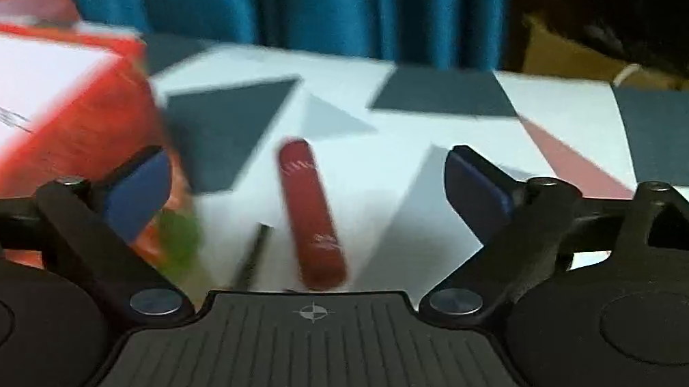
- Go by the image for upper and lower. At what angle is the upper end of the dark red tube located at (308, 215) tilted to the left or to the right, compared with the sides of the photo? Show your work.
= Ends: upper (288, 139); lower (328, 290)
Result: Left by 15°
